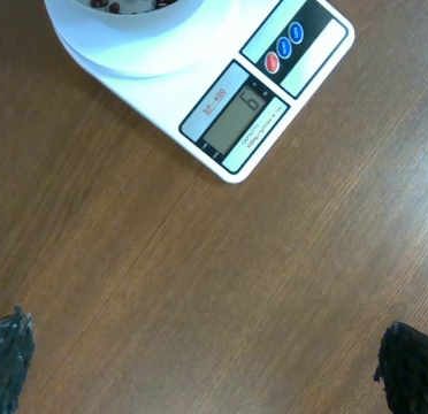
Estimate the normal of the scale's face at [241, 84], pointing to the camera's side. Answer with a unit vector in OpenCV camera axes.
(0.06, 0.03, -1.00)
